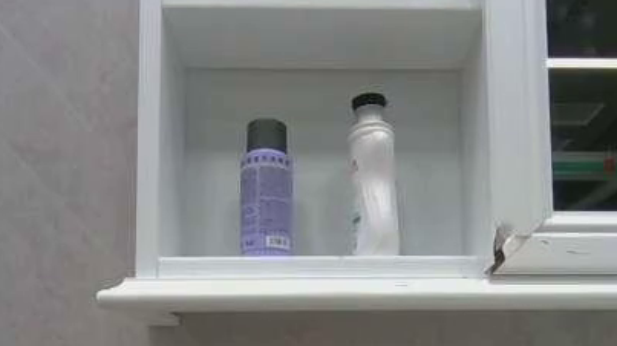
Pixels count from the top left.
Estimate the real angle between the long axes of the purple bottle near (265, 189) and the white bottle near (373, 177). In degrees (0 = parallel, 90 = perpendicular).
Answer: 4°
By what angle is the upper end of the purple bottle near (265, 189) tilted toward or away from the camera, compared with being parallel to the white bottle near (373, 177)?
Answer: 0°
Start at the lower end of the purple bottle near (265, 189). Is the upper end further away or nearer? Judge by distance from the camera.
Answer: Further away
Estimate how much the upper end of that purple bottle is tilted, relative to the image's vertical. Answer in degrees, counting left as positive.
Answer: -1
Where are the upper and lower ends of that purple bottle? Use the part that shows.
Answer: (267, 119) and (265, 255)
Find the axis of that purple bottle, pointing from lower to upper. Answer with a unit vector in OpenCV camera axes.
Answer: [0.01, -0.91, 0.41]
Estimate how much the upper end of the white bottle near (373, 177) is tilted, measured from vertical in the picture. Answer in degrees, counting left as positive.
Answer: 4
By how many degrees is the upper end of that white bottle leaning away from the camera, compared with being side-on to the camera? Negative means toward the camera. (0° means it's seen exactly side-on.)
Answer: 23
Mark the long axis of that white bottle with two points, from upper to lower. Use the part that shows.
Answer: (366, 93) and (379, 256)
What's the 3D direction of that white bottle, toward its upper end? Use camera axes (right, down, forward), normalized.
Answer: [-0.05, -0.91, 0.40]
